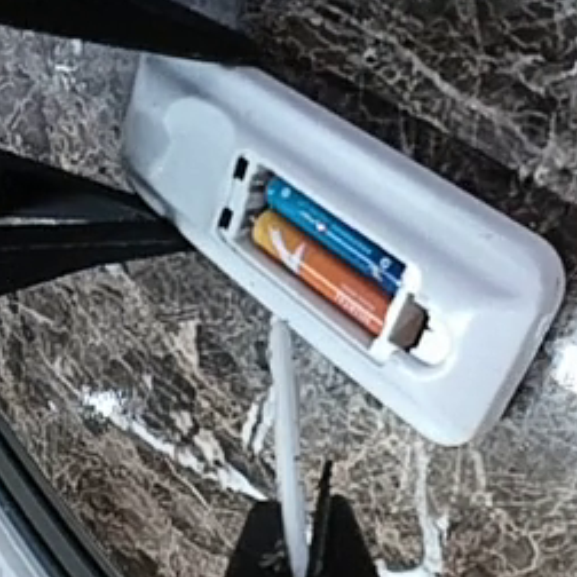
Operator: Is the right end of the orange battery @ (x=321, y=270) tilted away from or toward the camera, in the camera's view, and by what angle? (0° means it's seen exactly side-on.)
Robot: 32 deg toward.
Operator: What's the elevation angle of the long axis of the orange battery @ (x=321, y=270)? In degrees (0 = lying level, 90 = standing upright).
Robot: 1 deg.
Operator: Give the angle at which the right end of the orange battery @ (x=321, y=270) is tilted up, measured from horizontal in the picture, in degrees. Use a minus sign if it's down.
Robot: -37
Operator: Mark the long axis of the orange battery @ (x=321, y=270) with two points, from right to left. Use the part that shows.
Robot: (x=388, y=320) and (x=255, y=220)
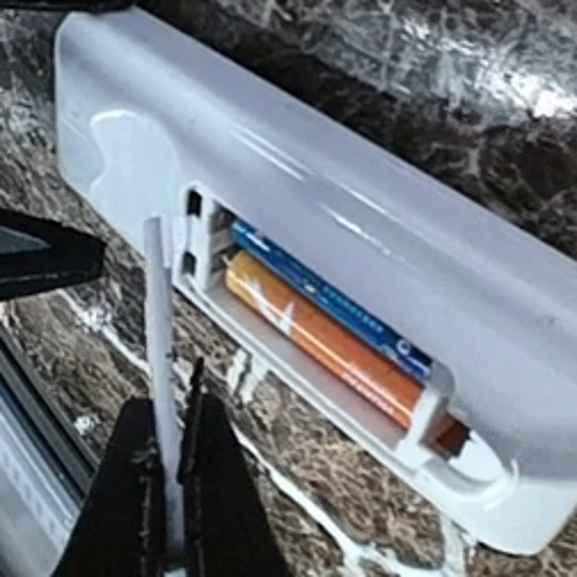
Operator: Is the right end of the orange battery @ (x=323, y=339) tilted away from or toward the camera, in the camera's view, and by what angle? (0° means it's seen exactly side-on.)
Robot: 29 deg toward.
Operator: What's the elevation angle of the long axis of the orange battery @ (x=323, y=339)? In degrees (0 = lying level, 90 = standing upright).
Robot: 3 deg.
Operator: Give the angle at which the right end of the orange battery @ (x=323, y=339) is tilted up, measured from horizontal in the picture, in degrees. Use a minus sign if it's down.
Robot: -37
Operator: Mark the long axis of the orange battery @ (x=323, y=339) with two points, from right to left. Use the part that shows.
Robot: (x=421, y=411) and (x=228, y=264)
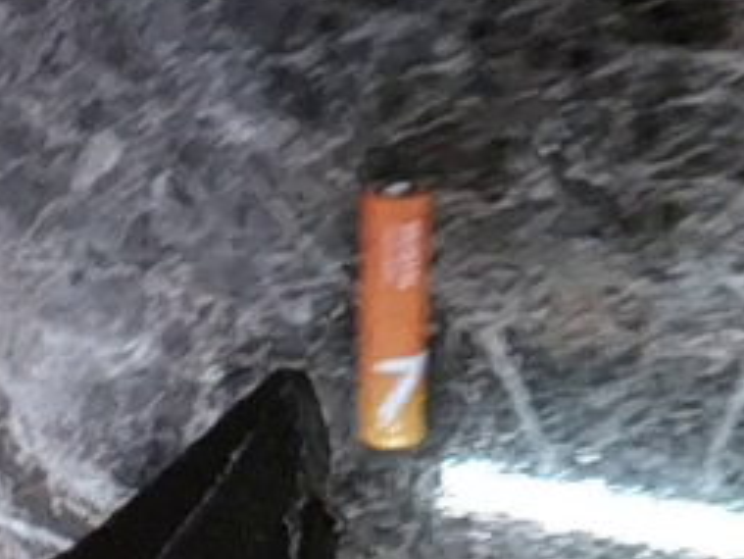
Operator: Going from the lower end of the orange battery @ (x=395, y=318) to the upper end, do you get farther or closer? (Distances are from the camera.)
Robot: Closer.
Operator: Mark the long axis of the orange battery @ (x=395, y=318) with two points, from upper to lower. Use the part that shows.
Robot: (x=399, y=186) and (x=393, y=449)
